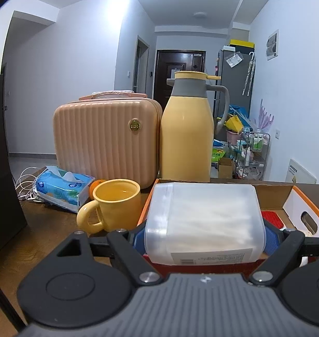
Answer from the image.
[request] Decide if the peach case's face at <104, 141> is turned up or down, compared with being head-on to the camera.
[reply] Down.
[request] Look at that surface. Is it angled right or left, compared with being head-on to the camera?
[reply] Left.
